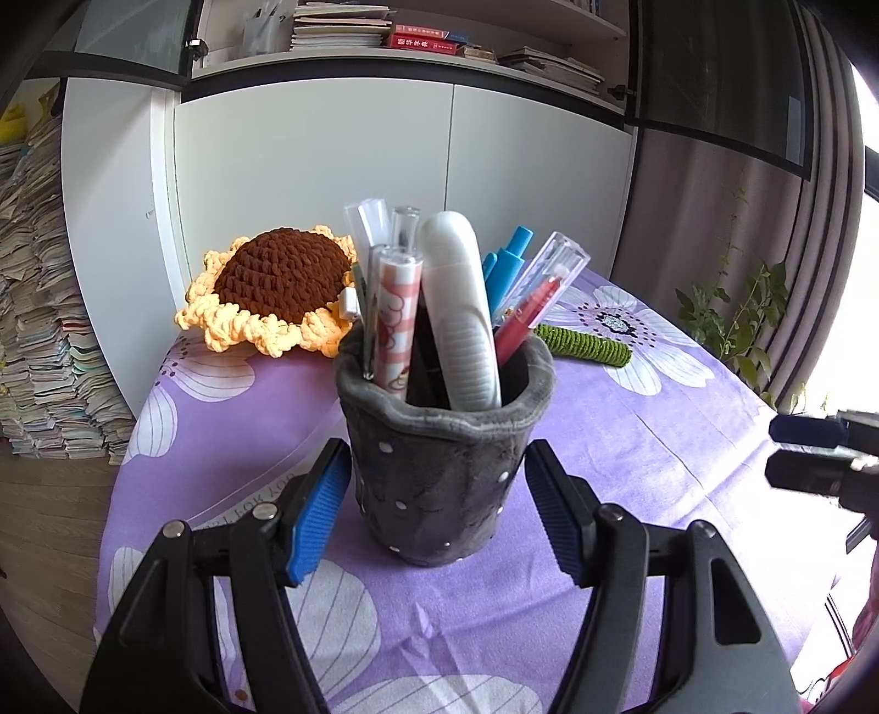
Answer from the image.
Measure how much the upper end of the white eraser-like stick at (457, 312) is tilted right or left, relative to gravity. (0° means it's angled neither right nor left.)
left by 16 degrees

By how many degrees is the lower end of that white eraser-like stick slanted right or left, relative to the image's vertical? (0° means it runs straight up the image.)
right by 10 degrees

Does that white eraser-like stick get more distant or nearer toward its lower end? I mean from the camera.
more distant

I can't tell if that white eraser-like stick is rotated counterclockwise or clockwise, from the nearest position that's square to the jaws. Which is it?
counterclockwise

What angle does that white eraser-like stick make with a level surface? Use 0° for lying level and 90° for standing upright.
72 degrees

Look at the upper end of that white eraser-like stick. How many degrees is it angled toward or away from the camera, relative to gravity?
away from the camera by 10 degrees

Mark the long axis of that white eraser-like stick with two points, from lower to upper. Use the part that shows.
(474, 412) and (439, 212)

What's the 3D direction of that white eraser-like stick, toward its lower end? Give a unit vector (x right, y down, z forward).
[0.18, 0.91, 0.38]

